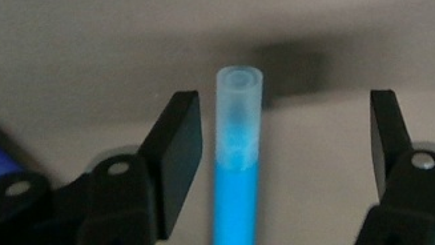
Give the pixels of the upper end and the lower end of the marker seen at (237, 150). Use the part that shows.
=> (240, 67) and (233, 244)
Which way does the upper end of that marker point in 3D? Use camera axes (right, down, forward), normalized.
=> [0.00, -0.77, -0.64]
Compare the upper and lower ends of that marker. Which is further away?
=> the lower end
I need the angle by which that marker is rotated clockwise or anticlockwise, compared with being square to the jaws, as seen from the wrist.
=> 6° clockwise
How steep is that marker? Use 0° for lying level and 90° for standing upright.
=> 1°
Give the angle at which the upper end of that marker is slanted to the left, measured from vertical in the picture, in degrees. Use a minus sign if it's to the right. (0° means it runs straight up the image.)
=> -2
